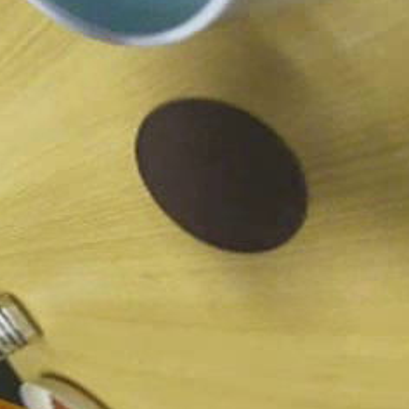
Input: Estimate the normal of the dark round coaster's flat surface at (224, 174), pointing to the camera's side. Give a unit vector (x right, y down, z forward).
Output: (-0.56, 0.47, -0.68)
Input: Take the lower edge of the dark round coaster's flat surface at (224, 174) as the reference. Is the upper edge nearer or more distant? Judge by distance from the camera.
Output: nearer
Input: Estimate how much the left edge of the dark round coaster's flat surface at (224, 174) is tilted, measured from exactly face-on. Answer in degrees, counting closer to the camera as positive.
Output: -35
